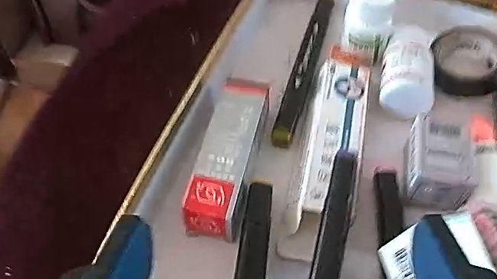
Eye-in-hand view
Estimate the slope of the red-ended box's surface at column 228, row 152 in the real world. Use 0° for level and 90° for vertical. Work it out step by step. Normal (right, down, forward): x=0.00, y=-0.57, z=-0.82
Up: x=-0.02, y=-0.56, z=-0.83
Result: 1 deg.
